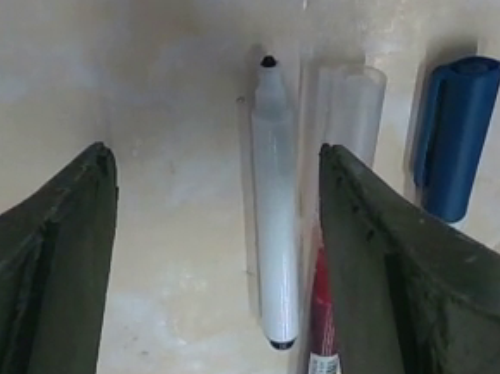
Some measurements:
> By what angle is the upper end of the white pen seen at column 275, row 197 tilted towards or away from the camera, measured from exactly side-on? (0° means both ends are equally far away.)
39° towards
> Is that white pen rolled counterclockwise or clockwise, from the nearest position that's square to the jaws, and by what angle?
4° counterclockwise
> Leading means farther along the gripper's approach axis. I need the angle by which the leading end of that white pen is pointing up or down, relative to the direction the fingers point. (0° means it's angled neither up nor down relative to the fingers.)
67° up
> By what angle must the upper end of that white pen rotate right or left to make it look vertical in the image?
Turn it 2° right
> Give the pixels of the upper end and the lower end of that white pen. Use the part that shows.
column 270, row 55 and column 281, row 349
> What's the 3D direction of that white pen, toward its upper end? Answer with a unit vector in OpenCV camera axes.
[-0.04, -0.81, -0.59]
